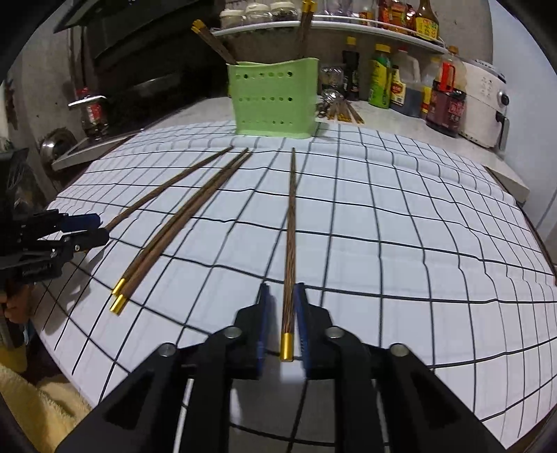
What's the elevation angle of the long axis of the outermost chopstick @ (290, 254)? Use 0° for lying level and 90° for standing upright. 0 deg.
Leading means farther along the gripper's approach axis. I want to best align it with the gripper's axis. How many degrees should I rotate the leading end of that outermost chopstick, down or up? Turn it down by 32 deg.
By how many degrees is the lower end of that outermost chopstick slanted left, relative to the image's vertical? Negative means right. 2
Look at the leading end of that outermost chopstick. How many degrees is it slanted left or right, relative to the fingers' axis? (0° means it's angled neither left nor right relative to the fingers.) Right by 4 deg.
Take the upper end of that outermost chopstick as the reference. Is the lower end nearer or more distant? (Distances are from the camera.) Nearer.
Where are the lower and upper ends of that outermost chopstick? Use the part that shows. (285, 361) and (293, 147)
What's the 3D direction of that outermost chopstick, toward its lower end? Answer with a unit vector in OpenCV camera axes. (-0.07, 0.69, -0.72)
